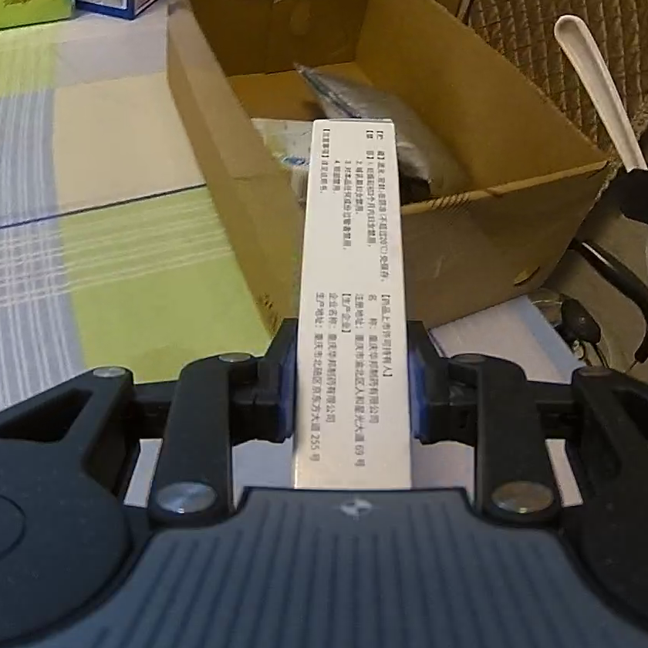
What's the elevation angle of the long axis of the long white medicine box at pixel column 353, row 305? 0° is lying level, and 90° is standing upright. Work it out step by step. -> Ends: lower column 356, row 490; upper column 351, row 118
Axis, upper to lower (right, down, forward): [-0.02, 0.91, -0.42]
Up: [0.15, -0.55, -0.82]
Result: 9°
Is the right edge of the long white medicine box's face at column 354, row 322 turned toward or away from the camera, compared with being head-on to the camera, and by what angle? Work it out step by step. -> Normal (right, down, forward): [0.01, -0.42, -0.91]
Result: 4° away from the camera
